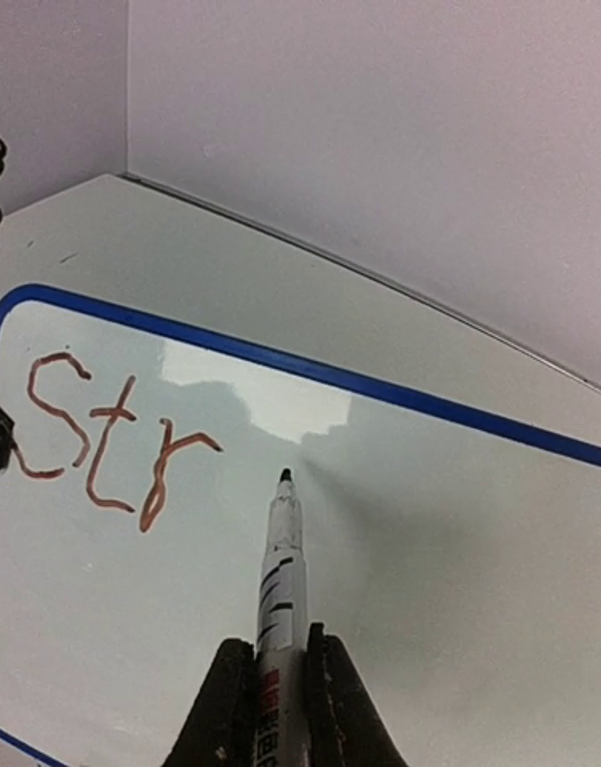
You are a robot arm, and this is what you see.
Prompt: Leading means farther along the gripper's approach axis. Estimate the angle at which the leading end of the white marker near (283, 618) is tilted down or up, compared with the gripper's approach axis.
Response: down by 6°

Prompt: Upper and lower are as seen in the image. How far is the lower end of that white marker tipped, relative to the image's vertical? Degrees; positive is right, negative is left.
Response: -1

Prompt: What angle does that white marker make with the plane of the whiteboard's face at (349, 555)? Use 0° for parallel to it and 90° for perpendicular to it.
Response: 77°

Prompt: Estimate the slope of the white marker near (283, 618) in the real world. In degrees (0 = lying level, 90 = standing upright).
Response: 22°

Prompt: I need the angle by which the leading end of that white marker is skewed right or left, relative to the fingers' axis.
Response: right by 2°

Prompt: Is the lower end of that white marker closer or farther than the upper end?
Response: closer

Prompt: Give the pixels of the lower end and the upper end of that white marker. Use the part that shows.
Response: (279, 766) and (286, 470)

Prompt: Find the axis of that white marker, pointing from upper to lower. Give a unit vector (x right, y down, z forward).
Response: x=0.02, y=0.34, z=-0.94

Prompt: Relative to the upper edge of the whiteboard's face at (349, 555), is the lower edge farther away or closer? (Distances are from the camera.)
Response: farther away

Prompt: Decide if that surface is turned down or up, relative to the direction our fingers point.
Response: up

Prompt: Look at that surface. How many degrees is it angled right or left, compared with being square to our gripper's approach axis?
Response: left by 10°

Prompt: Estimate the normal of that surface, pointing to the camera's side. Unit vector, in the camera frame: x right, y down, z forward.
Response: x=-0.12, y=0.15, z=-0.98

